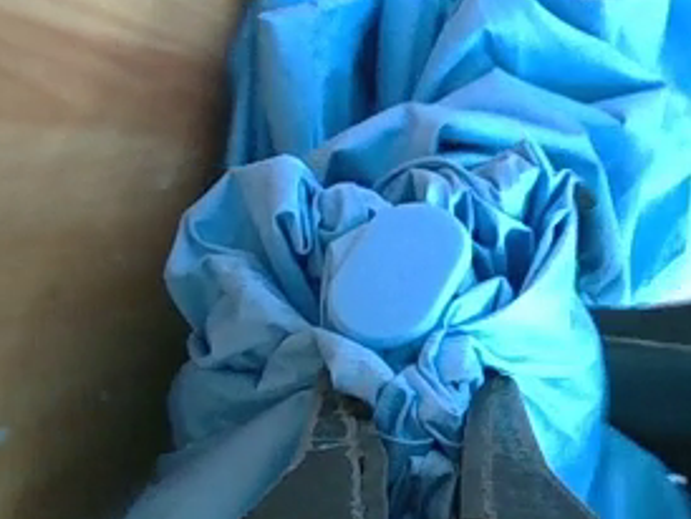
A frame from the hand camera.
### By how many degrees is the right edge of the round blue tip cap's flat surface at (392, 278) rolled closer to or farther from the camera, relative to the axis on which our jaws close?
Closer by 7 deg.

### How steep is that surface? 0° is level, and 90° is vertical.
79 deg.

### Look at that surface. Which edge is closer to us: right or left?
Right.

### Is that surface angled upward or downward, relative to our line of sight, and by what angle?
Up by 35 deg.

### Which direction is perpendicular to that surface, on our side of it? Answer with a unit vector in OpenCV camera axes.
[-0.17, -0.59, -0.79]

